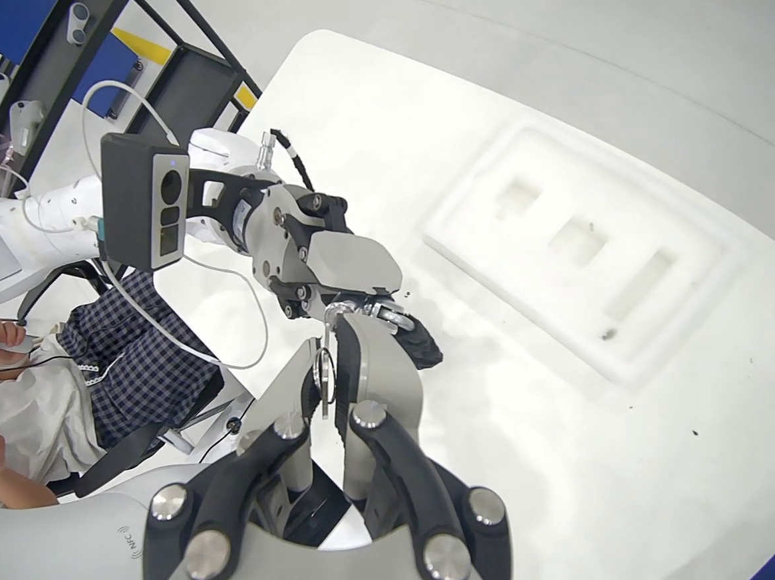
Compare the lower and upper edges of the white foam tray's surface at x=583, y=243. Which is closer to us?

lower

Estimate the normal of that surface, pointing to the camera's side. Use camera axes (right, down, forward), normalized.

x=-0.22, y=-0.23, z=-0.95

